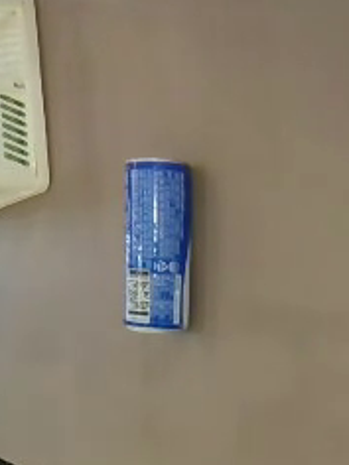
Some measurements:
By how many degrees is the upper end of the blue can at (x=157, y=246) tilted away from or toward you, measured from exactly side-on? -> Away by 2 degrees.
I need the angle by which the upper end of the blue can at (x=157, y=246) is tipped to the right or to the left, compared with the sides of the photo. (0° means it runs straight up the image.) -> Right by 3 degrees.
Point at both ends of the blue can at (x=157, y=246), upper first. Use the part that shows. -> (x=160, y=161) and (x=151, y=331)
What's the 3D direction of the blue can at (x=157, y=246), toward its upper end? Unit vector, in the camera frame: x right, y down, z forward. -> x=0.07, y=-1.00, z=0.05
